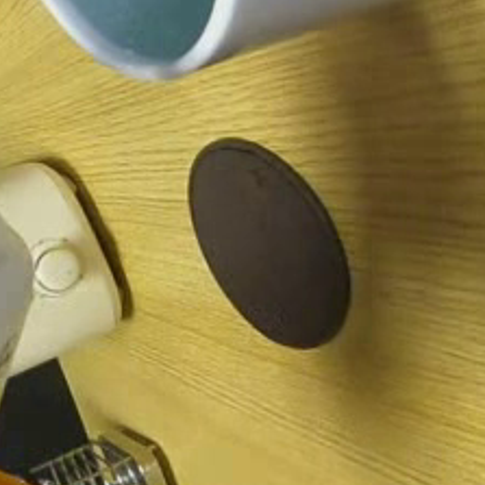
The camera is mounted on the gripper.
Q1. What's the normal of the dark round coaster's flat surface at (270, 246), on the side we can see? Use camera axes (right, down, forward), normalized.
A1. [-0.67, 0.46, -0.58]

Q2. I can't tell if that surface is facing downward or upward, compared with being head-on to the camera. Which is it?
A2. Downward

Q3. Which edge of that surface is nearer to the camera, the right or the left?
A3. The right edge

